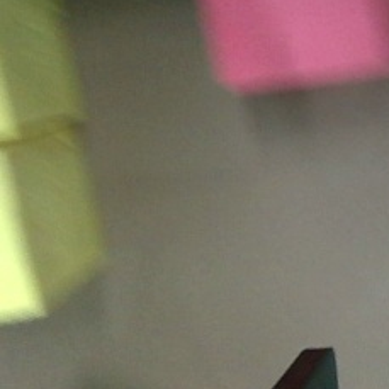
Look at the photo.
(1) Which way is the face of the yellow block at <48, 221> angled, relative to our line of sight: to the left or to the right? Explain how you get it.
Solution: Normal (right, down, forward): x=0.94, y=-0.11, z=-0.33
Result: To the right.
